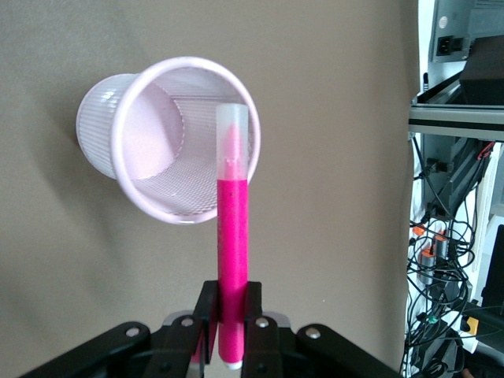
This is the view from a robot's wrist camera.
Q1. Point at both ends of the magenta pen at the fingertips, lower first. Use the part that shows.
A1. (233, 369) and (232, 104)

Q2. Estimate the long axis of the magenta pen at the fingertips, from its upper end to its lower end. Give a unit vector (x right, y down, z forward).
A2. x=0.00, y=1.00, z=0.09

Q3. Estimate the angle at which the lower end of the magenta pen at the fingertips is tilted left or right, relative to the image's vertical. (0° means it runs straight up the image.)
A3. 0°

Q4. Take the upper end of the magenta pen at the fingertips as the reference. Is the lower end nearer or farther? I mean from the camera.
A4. farther

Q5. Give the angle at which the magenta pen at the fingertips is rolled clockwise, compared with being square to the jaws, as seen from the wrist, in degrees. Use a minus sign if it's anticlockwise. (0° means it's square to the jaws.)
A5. 1

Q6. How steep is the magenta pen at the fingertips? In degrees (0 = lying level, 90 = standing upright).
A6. 8°

